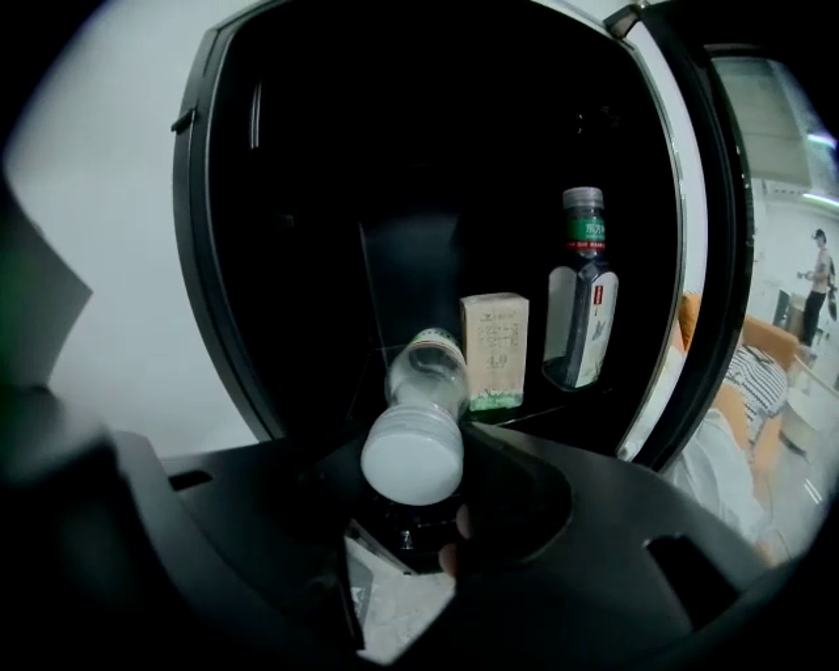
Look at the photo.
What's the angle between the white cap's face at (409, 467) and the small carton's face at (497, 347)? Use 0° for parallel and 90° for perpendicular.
12°
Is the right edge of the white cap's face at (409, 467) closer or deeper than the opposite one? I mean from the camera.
closer
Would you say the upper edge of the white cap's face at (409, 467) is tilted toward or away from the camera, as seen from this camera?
toward the camera
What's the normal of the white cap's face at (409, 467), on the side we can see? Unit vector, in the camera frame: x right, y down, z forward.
[-0.08, 0.17, -0.98]
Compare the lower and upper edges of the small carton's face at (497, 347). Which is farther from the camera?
the lower edge
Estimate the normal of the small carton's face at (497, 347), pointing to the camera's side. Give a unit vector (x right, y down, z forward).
[-0.09, 0.37, -0.92]
